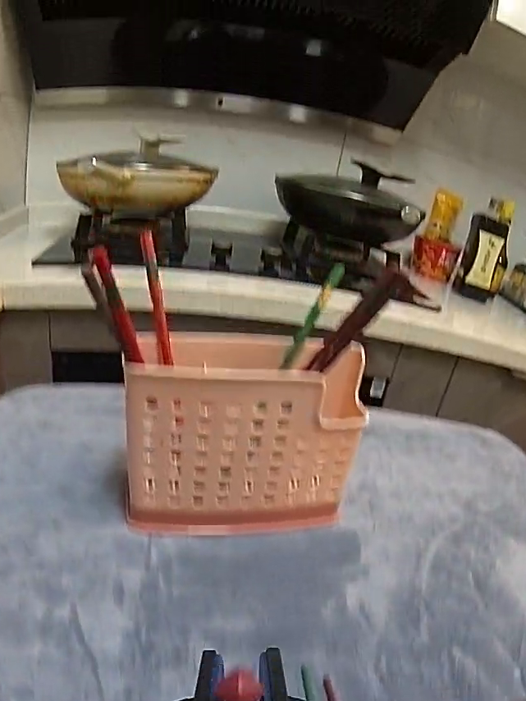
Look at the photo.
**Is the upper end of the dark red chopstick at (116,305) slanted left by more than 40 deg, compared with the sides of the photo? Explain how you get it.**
Ends: upper (96,246); lower (137,365)
Result: nope

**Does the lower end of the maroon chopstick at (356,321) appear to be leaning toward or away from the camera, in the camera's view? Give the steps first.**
Ends: lower (312,373); upper (400,269)
Axis, upper to lower (right, down, forward): x=-0.53, y=0.73, z=0.43
Result: away from the camera

